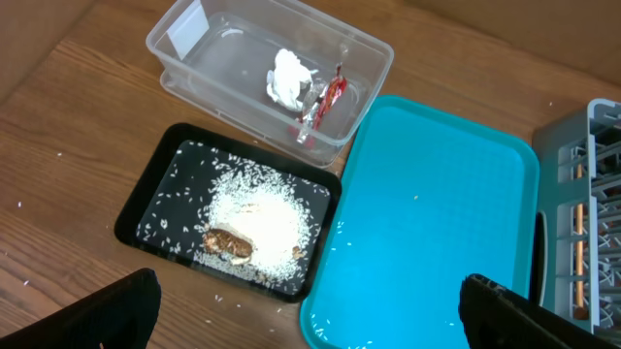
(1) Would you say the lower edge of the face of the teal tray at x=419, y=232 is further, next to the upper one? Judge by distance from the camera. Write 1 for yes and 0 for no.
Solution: 0
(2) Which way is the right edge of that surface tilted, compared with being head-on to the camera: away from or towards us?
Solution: away
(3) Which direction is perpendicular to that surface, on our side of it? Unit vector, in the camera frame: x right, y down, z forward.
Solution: (0.09, -0.33, -0.94)
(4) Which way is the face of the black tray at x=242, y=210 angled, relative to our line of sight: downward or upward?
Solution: up
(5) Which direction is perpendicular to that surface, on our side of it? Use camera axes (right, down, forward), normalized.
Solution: (0.09, -0.33, -0.94)
